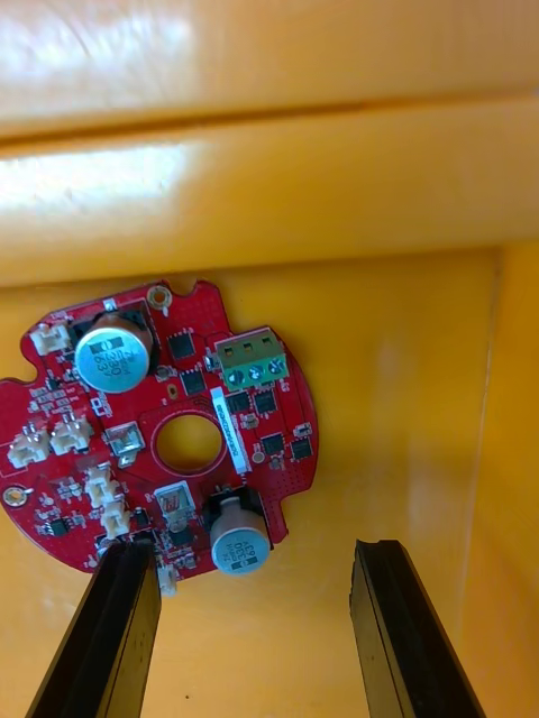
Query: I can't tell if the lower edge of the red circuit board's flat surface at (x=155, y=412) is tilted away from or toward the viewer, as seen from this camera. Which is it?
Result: Away.
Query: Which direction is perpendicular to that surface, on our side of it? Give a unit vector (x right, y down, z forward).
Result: [0.18, 0.32, -0.93]
